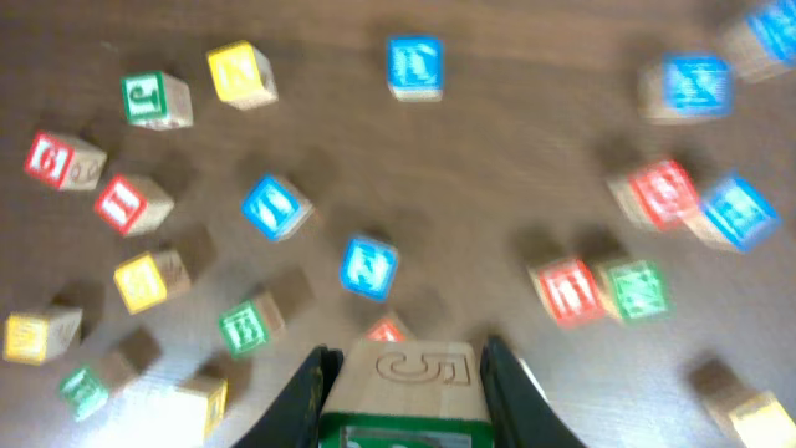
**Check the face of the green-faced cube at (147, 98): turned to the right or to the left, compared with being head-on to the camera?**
left

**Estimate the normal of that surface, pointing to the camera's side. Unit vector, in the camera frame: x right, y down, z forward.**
[-0.08, 0.09, -0.99]

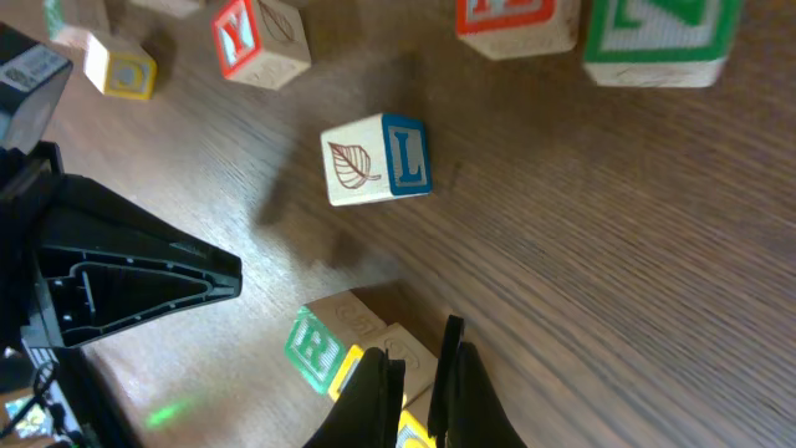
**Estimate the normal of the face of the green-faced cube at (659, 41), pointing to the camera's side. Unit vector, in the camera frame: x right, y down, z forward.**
[-0.56, 0.12, -0.82]

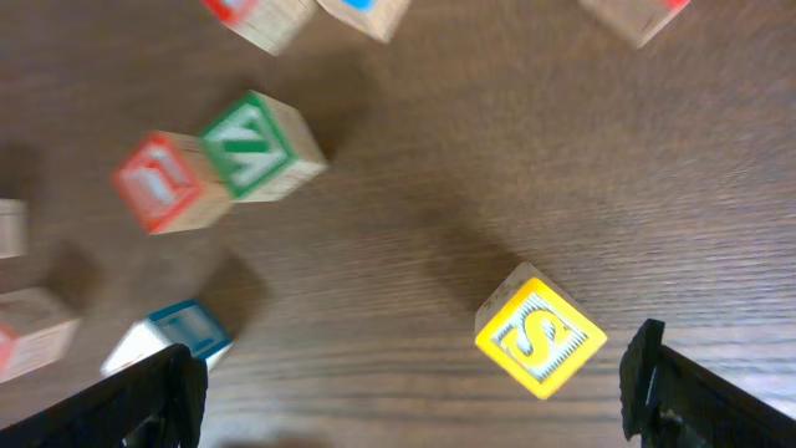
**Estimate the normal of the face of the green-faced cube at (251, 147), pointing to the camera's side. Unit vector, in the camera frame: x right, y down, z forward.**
[-0.21, 0.07, -0.97]

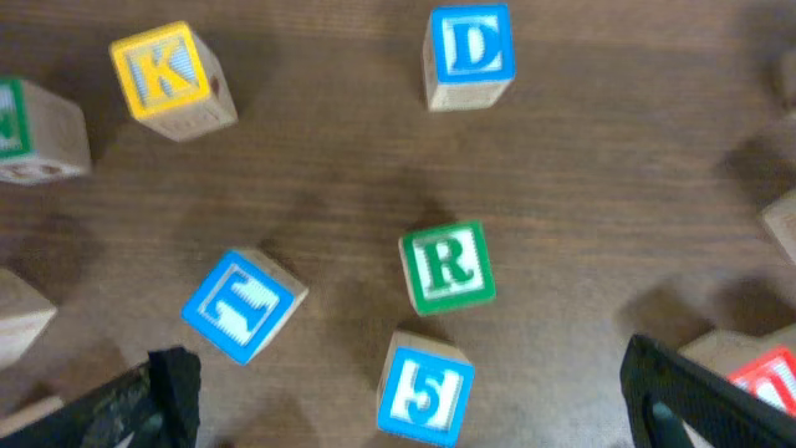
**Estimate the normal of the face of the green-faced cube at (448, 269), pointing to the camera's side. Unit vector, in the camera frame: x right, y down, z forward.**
[0.03, -0.05, -1.00]

